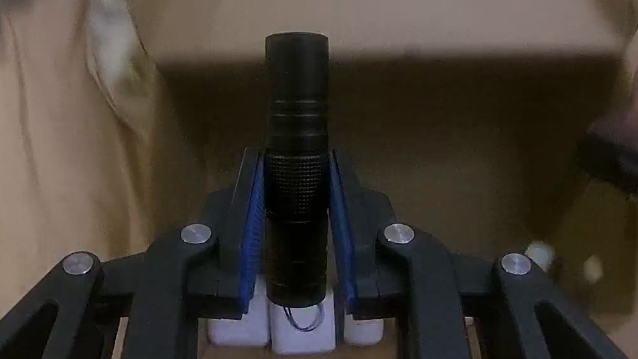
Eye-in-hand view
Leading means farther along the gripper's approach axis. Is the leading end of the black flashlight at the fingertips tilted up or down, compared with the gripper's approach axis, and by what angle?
up by 69°
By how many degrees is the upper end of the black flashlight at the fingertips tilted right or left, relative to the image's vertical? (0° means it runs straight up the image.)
right by 2°
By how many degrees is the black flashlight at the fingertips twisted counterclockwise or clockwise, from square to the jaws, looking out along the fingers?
clockwise by 1°
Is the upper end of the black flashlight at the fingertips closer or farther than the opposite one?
closer
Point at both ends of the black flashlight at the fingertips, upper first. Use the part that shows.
301,32 and 293,307
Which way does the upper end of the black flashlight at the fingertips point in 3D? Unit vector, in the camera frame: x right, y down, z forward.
(0.03, -0.98, -0.21)
